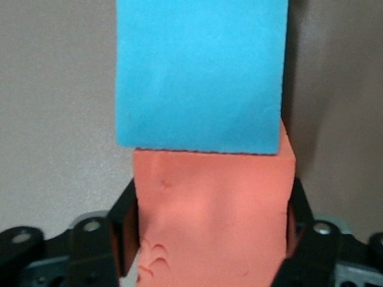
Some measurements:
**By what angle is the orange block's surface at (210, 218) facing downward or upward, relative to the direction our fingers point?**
Downward by 2 degrees.

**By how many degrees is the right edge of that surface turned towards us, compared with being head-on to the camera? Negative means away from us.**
4

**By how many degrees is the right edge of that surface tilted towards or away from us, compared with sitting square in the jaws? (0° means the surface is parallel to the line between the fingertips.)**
Away from us by 1 degree.

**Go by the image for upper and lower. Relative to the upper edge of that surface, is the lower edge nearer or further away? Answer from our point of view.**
Further away.

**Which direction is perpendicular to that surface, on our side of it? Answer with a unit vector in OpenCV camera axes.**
[-0.11, 0.32, -0.94]

